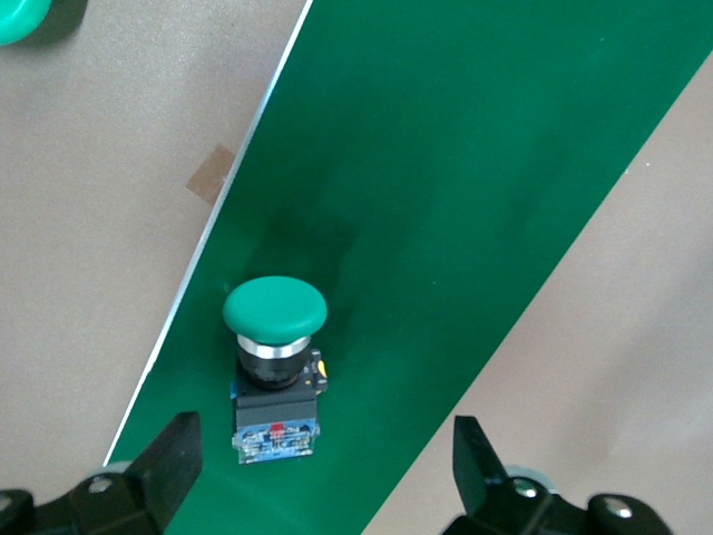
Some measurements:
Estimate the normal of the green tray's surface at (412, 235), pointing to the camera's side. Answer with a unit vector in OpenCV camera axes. x=0.18, y=0.40, z=-0.90
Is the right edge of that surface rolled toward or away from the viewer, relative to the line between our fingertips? Away.
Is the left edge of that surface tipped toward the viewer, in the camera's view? Yes.
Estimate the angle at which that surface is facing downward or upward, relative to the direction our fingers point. 18° down.
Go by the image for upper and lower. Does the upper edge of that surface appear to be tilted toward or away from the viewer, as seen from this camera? Toward.
